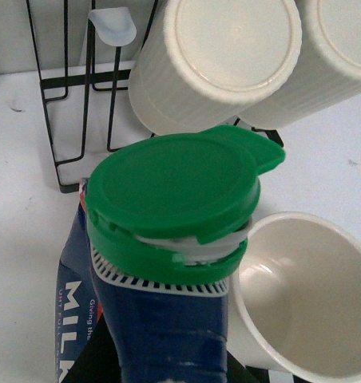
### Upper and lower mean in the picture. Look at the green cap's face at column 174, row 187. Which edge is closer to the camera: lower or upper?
lower

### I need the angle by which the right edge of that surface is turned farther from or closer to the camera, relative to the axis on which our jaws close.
closer by 14 degrees

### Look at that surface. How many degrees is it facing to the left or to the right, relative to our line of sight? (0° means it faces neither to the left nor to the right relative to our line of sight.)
left by 5 degrees

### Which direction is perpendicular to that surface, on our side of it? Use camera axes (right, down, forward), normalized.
[-0.05, -0.67, -0.74]

